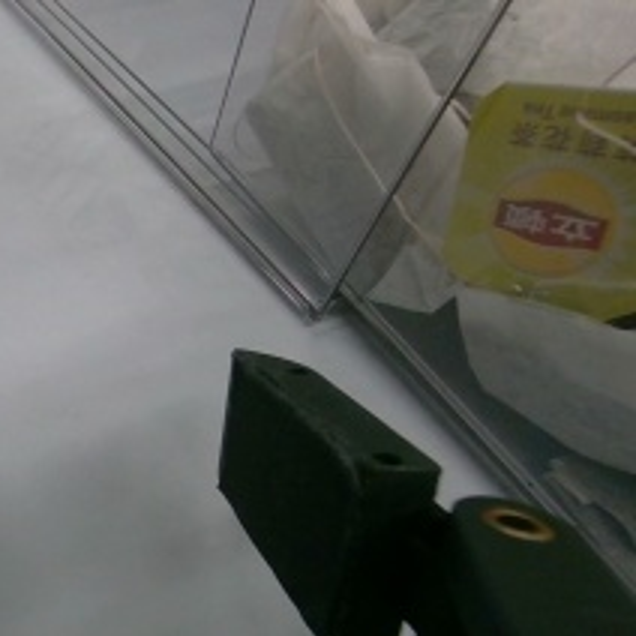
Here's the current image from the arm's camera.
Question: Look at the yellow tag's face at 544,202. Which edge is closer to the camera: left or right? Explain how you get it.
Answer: Normal (right, down, forward): [-0.66, 0.29, -0.70]
Result: right

